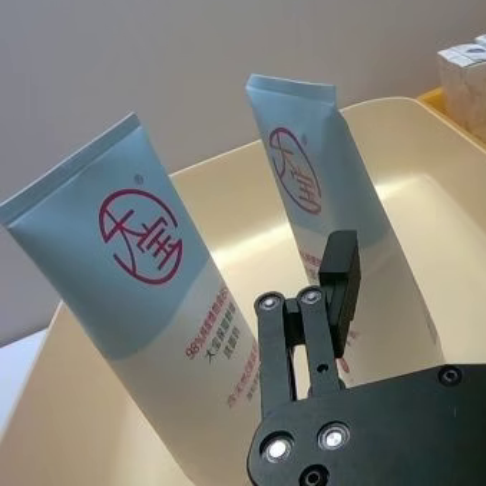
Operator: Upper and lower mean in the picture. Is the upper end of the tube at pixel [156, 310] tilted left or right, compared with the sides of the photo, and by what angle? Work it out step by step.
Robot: Ends: upper [58, 142]; lower [254, 476]
Result: 30 degrees left
